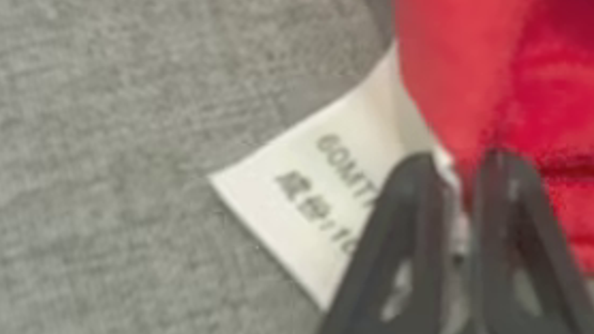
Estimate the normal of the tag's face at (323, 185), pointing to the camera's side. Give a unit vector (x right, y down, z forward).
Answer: (0.05, -0.53, -0.84)
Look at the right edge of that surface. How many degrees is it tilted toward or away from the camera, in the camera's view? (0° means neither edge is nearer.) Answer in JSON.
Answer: {"direction": "away", "degrees": 5}
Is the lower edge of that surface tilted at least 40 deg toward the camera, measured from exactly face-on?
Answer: no
